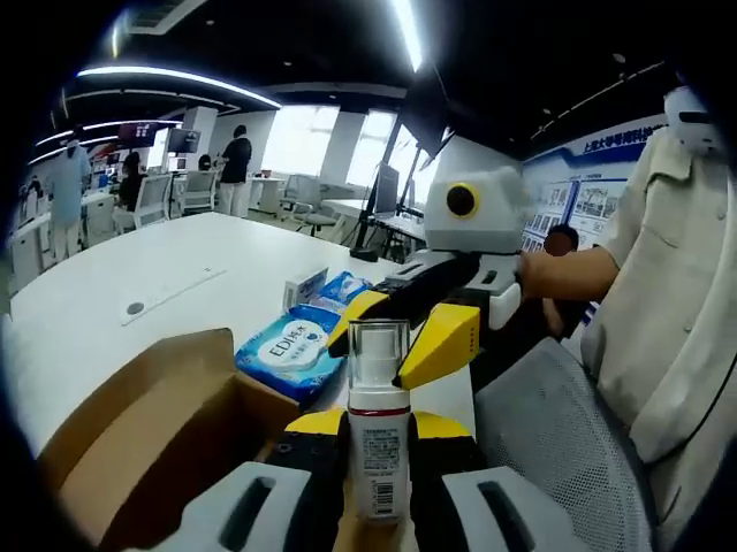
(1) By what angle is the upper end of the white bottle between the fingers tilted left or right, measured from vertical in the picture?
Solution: 2° left
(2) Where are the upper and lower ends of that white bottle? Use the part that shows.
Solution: (376, 320) and (382, 523)
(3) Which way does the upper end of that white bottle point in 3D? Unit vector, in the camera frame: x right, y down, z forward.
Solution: [-0.01, -0.92, 0.39]
